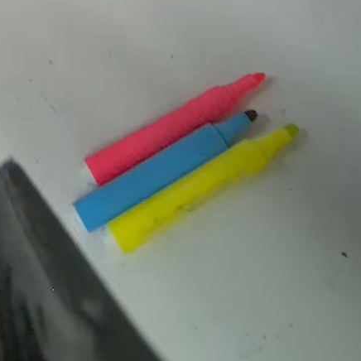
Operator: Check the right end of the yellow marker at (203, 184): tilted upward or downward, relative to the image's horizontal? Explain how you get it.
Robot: Ends: right (295, 126); left (115, 239)
Result: Upward
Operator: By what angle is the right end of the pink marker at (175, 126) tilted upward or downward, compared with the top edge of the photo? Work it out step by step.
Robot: Ends: right (265, 76); left (91, 173)
Result: 29° upward
